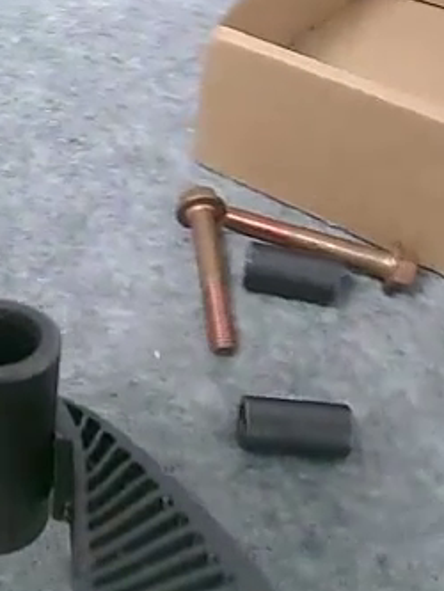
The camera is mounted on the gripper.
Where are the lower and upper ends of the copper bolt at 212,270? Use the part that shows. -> 226,354 and 197,186
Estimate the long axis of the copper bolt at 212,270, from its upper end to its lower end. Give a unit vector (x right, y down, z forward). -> [0.14, 0.83, -0.54]
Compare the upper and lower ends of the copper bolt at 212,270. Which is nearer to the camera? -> The lower end
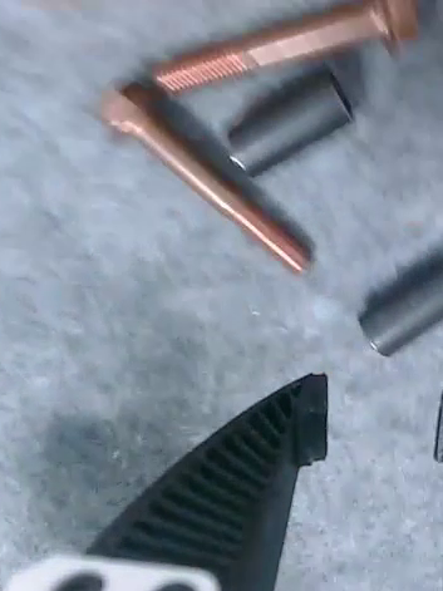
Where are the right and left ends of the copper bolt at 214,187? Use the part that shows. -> 306,267 and 107,94
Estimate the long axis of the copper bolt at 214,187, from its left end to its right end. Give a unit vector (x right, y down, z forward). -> [0.77, 0.64, 0.10]
